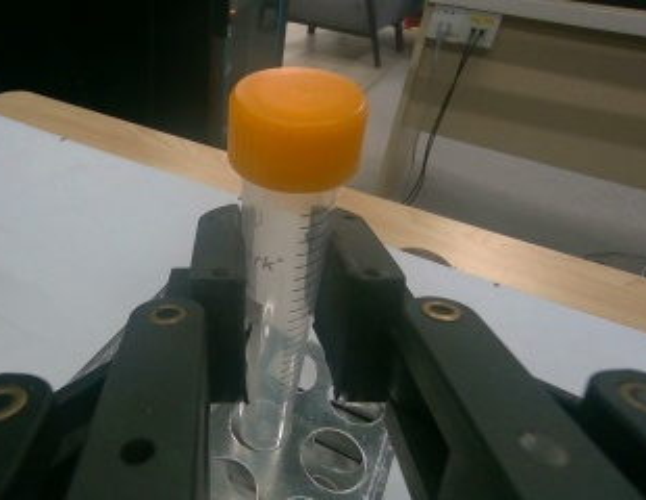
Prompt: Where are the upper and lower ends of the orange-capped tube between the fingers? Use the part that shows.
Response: (297, 68) and (269, 450)

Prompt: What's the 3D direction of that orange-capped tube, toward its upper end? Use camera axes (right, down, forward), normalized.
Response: (0.11, -0.71, -0.69)

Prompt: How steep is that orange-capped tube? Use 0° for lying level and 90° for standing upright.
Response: 82°

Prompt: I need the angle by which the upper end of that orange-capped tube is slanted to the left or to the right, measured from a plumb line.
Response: 3° to the left

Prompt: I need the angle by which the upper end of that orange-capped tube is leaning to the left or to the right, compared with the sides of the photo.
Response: 4° to the right

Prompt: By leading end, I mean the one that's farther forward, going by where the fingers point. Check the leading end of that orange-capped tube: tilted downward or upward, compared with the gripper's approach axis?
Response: downward

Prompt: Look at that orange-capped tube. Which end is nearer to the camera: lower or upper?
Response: the upper end

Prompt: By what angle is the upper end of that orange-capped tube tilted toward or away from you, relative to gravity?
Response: 7° toward me

